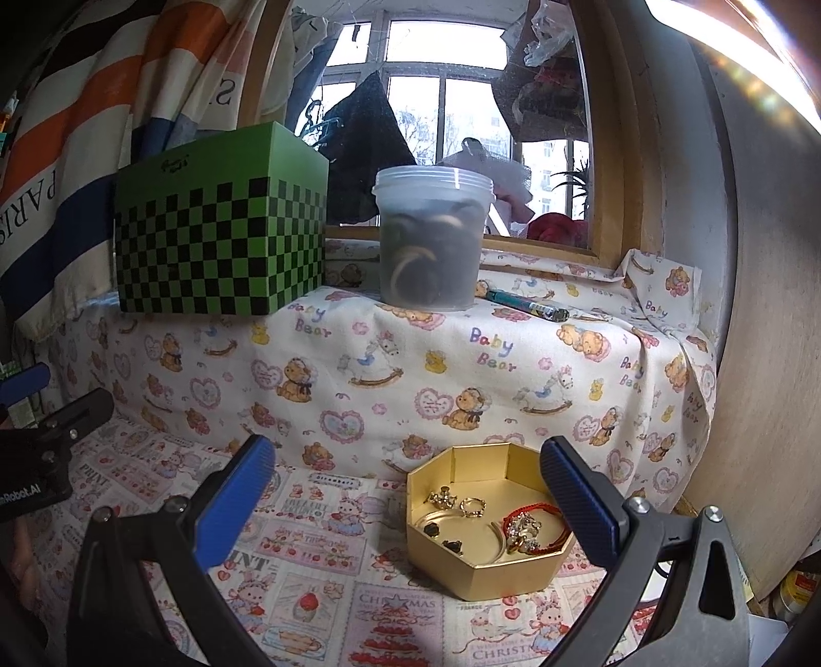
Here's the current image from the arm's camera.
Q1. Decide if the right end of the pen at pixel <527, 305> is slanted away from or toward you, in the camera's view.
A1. Toward.

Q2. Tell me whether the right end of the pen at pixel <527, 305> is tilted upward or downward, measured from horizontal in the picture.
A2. Down.

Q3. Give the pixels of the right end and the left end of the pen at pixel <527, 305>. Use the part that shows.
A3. <569, 320> and <484, 292>

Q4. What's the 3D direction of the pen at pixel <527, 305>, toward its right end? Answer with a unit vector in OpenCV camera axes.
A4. (0.50, 0.30, -0.81)

